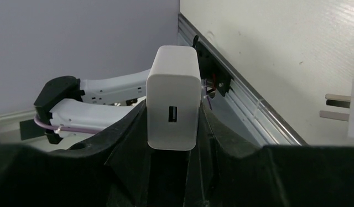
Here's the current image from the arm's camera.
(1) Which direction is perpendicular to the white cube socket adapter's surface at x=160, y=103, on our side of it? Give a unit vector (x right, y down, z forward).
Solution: x=-0.04, y=0.52, z=-0.85
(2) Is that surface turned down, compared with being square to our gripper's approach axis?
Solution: no
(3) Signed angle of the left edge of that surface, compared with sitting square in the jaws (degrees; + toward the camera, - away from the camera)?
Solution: -1
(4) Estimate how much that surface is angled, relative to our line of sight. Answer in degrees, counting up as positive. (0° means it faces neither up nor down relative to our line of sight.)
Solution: -31
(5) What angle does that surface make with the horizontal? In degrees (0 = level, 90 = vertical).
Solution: 70°
